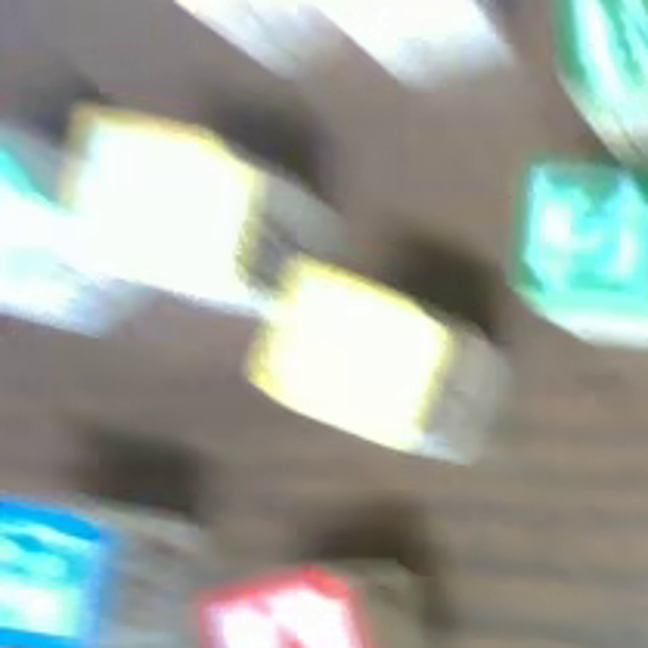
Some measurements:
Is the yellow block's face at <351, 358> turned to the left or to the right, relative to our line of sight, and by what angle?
left by 32°
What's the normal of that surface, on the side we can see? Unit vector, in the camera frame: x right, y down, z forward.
x=-0.53, y=-0.17, z=-0.83
